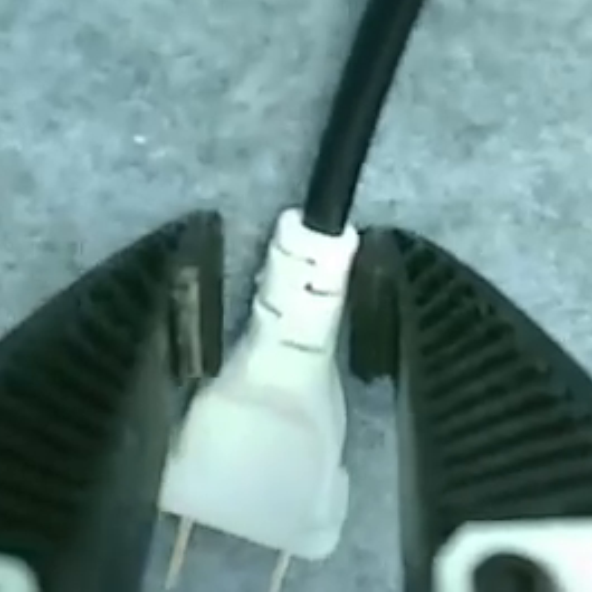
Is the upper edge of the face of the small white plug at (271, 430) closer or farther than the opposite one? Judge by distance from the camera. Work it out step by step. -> Normal (right, down, forward): [-0.13, 0.51, -0.85]
Result: Closer.
